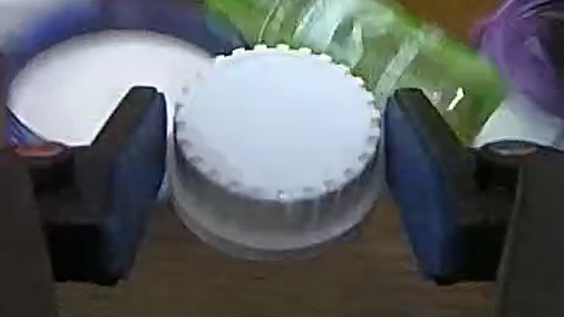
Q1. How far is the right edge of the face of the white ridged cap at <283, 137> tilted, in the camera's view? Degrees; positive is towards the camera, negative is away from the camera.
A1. -1

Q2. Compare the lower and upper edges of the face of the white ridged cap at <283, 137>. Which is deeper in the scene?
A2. Upper

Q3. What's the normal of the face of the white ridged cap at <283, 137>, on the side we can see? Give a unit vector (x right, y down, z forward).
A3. (0.01, -0.59, -0.81)

